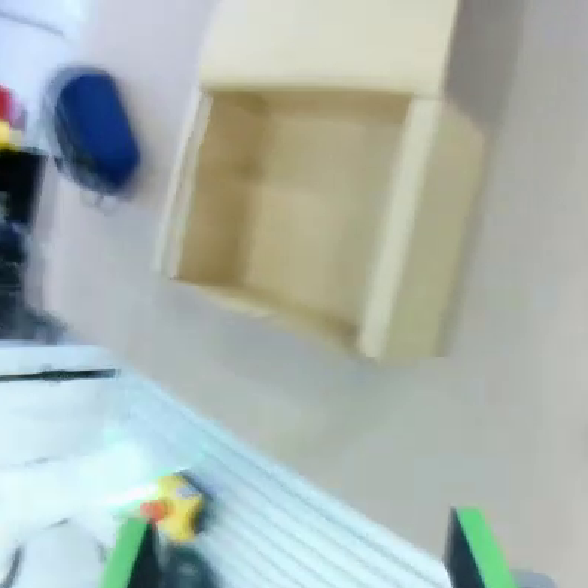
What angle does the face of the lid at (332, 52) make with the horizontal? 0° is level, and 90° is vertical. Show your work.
Normal (right, down, forward): x=-0.63, y=-0.04, z=-0.78
Up: x=-0.64, y=-0.03, z=-0.77
Result: 1 degree

